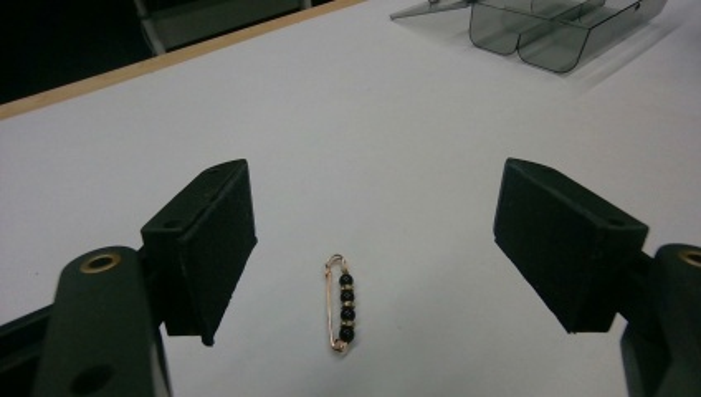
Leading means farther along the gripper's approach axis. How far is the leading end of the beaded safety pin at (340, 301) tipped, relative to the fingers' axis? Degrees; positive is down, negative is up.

-24

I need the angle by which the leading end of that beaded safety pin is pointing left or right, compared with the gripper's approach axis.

left by 5 degrees

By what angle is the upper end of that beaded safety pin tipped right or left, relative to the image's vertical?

left by 4 degrees

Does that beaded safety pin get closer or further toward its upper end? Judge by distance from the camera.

further

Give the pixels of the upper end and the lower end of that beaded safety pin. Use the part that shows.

(336, 255) and (343, 351)

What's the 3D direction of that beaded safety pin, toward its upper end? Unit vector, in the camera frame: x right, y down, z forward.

x=-0.08, y=-0.66, z=0.75

